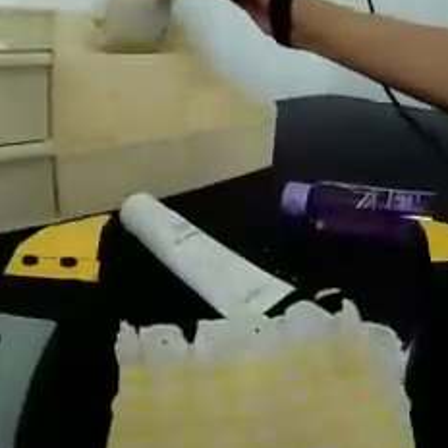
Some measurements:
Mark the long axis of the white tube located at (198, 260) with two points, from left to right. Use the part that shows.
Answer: (125, 201) and (277, 312)
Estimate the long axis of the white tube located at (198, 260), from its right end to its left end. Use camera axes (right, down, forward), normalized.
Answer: (-0.76, -0.52, 0.40)
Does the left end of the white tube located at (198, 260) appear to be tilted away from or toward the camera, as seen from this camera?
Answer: away
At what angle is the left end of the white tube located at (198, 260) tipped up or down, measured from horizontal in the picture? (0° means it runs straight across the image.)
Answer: up by 36°
